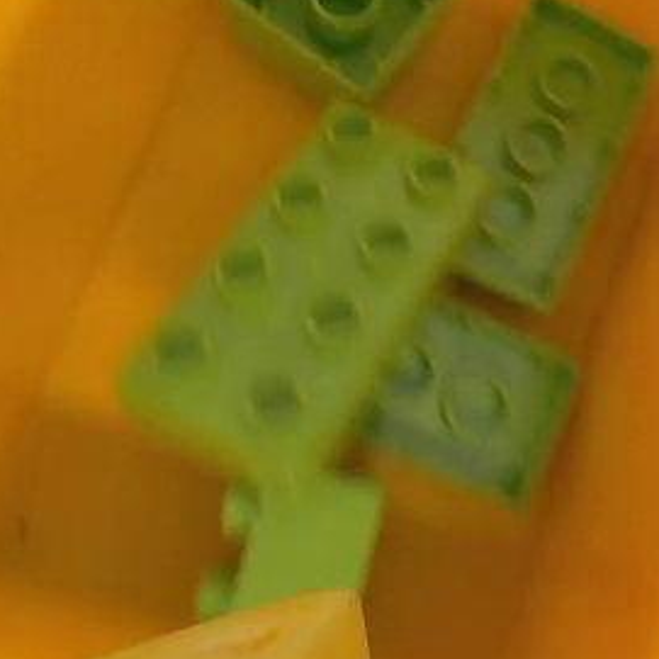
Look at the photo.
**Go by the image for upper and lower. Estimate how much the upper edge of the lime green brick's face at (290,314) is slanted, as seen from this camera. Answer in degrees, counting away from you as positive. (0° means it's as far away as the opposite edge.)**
14

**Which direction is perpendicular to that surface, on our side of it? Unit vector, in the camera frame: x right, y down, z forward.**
[-0.07, -0.23, -0.97]

